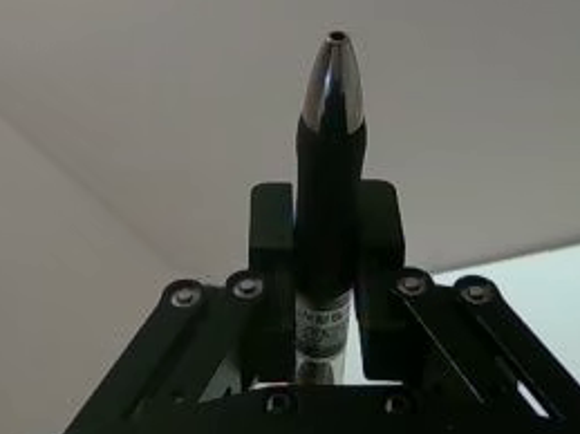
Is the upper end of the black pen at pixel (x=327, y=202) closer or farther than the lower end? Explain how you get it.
Ends: upper (x=341, y=32); lower (x=312, y=384)
Axis, lower to upper (right, down, forward): x=0.05, y=-0.81, z=-0.58
Result: Closer.
